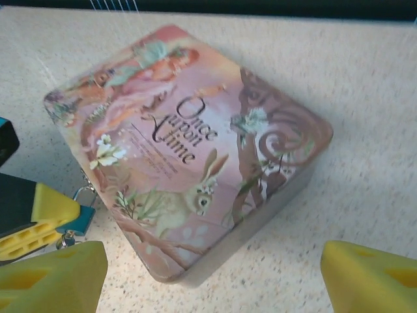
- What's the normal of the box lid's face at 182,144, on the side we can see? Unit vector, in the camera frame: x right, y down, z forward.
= x=-0.14, y=-0.52, z=-0.84
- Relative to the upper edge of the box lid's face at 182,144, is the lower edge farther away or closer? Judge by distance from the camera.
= closer
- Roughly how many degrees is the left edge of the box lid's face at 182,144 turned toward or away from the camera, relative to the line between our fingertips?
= 7° away from the camera
